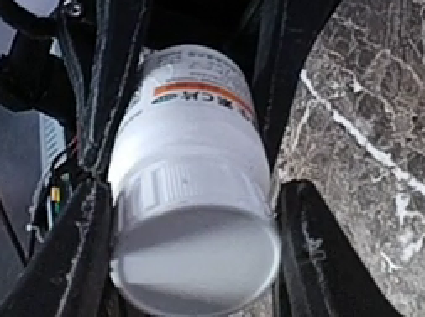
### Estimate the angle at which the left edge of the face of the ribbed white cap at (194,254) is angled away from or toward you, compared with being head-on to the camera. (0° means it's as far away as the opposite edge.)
4° toward me

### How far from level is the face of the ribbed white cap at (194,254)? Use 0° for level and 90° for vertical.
64°

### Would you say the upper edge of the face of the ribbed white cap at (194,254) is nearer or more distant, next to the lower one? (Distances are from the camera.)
nearer

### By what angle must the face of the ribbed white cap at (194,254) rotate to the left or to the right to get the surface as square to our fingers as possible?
turn it 4° to the left

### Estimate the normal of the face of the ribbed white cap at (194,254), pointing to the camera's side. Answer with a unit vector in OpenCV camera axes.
(0.09, 0.43, -0.90)

